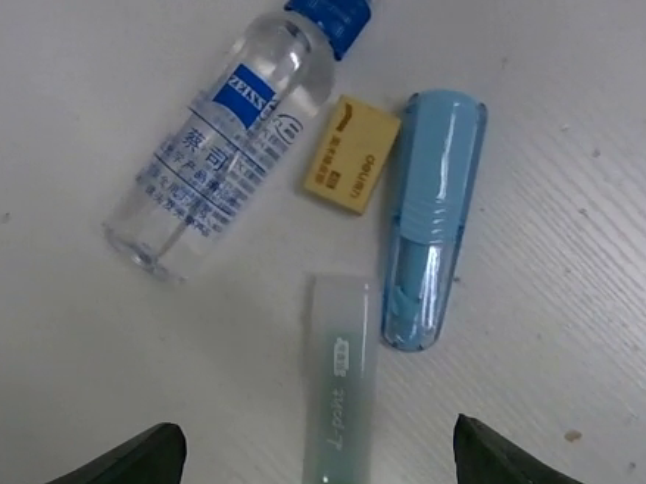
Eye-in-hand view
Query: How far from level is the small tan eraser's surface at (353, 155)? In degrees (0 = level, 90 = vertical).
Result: 1°
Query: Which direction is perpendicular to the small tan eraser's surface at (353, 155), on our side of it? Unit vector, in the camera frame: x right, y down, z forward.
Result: [-0.06, -0.05, -1.00]
